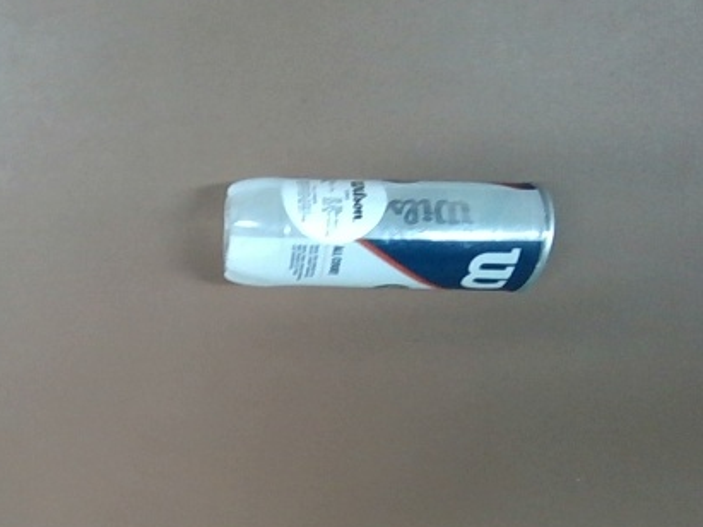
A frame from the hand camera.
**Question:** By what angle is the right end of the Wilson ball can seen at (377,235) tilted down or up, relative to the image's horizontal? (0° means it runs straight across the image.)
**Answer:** Down by 3°.

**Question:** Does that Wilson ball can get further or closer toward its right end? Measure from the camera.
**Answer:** Further.

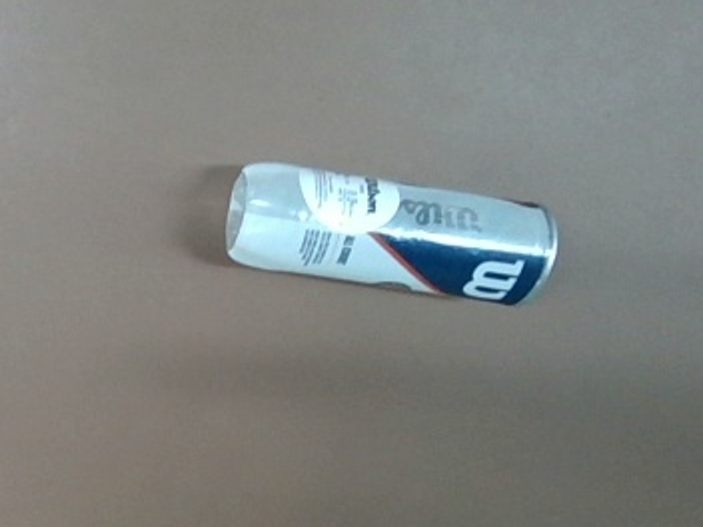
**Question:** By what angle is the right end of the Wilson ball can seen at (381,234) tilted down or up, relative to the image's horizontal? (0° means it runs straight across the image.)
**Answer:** Down by 9°.

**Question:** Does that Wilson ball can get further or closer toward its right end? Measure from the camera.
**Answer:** Further.

